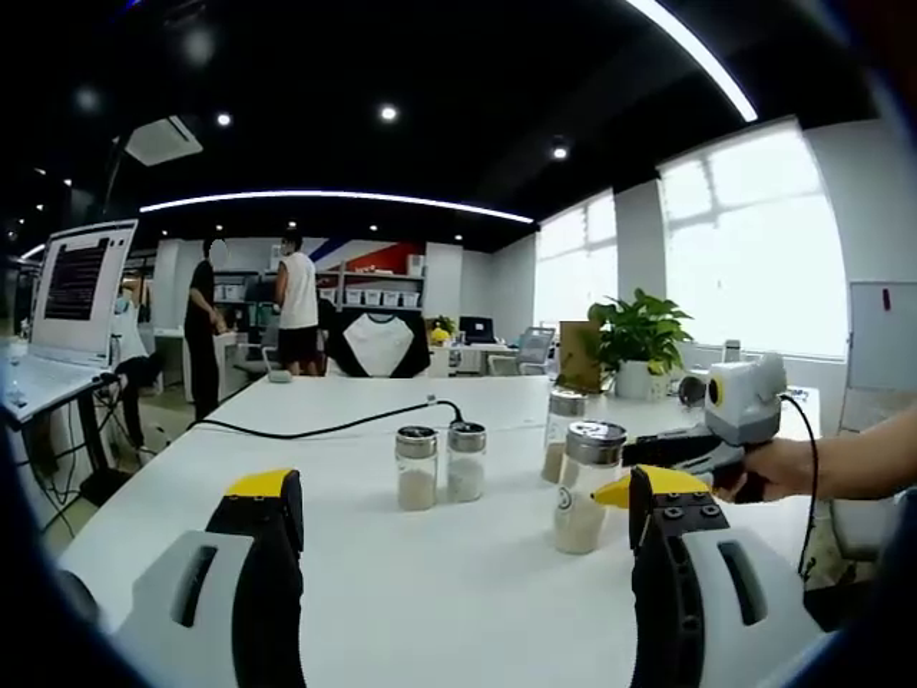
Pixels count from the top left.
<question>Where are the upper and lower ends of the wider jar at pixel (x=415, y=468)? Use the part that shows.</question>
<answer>(x=415, y=426) and (x=416, y=511)</answer>
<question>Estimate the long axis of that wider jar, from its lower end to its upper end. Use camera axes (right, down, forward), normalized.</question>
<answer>(0.05, -1.00, -0.02)</answer>
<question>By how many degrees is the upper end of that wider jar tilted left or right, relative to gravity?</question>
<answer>1 degree right</answer>
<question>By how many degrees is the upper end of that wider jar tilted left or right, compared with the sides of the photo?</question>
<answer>0 degrees</answer>
